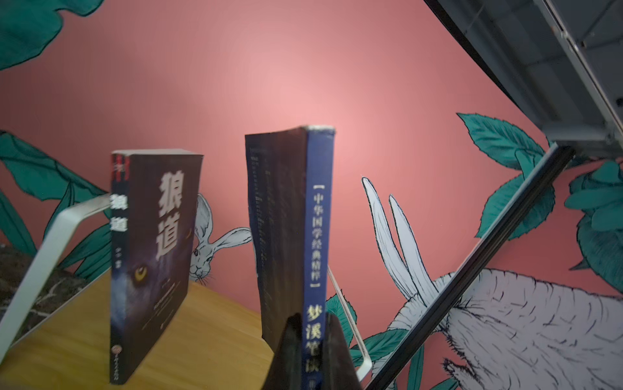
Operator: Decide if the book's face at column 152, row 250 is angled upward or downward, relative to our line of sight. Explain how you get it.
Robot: Normal (right, down, forward): x=0.98, y=0.17, z=0.14
Result: down
